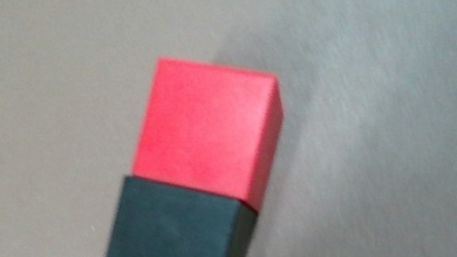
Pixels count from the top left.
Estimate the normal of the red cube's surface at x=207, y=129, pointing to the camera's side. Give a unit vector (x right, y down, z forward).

x=-0.17, y=-0.30, z=-0.94

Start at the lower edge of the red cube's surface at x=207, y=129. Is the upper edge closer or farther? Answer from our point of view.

farther

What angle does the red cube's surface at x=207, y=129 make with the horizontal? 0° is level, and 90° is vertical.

1 degree

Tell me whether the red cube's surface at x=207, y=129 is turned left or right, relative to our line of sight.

left

